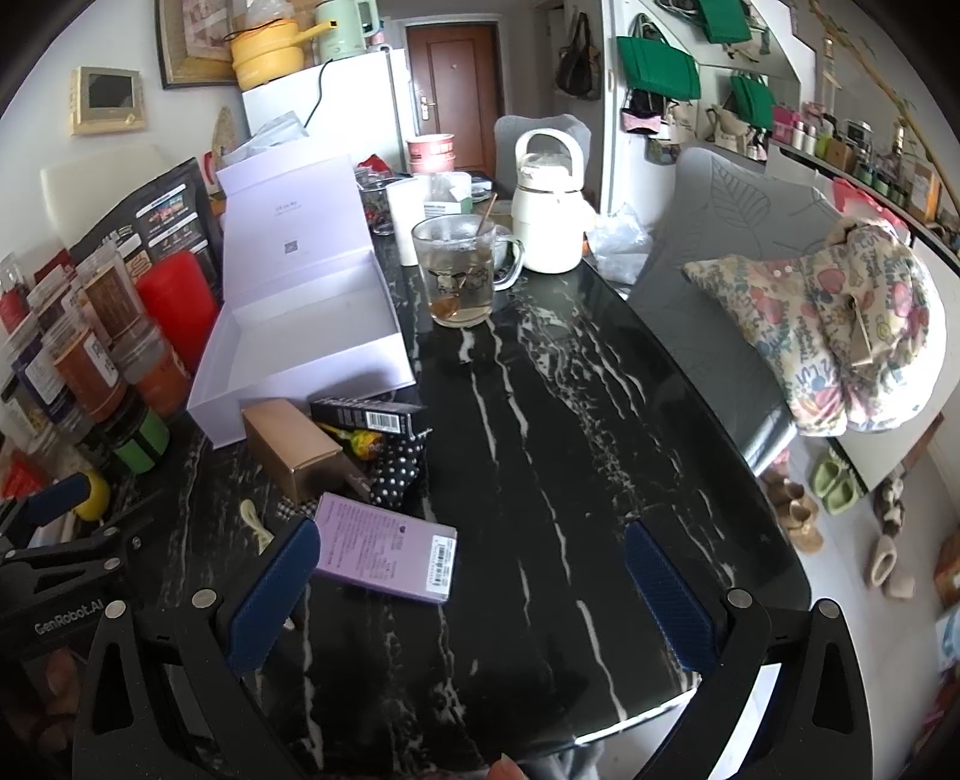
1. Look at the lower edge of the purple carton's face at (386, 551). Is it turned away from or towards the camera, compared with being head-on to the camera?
towards
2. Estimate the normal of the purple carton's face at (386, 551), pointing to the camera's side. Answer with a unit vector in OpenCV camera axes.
x=0.32, y=-0.63, z=-0.71
